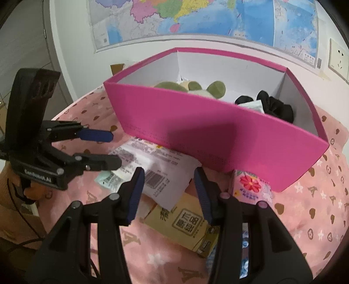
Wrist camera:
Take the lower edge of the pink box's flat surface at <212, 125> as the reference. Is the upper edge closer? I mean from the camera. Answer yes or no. Yes.
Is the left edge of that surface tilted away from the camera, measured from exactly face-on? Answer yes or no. Yes.
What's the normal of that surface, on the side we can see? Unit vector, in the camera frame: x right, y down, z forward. [-0.49, 0.69, -0.54]
